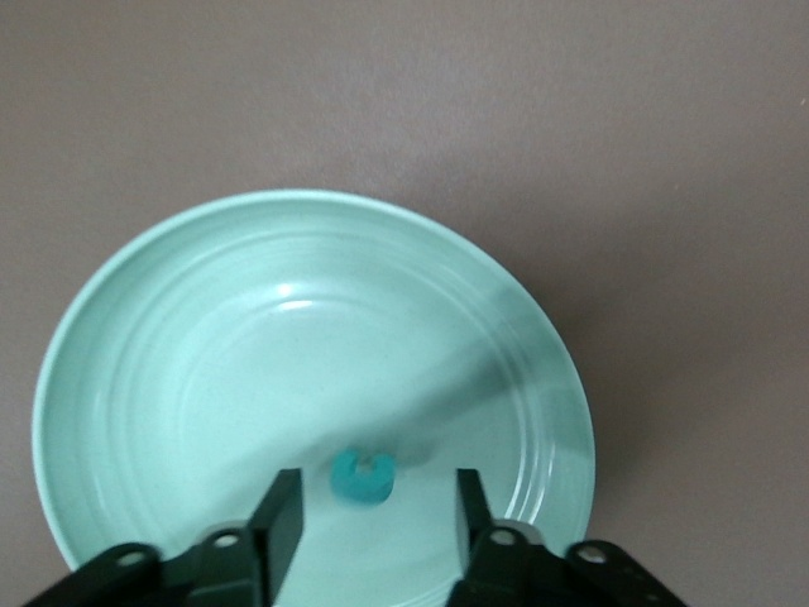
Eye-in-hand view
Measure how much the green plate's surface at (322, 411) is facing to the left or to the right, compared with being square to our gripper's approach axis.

to the left by 2°

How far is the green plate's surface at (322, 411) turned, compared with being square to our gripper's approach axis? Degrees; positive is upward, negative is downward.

-6

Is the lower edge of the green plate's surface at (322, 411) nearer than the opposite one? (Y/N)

N

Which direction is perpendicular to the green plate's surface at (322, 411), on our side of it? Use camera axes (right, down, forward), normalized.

x=-0.04, y=0.17, z=-0.98

